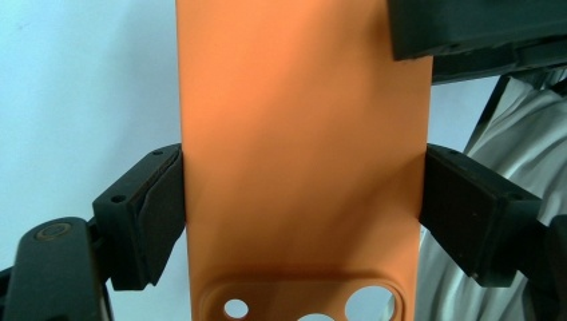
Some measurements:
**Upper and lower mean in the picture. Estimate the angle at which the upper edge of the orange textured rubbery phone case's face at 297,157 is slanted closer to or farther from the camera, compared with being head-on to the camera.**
7° closer to the camera

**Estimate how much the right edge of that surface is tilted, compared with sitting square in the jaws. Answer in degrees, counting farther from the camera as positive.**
2

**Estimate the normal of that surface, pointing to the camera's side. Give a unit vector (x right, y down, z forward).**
(0.03, 0.14, -0.99)

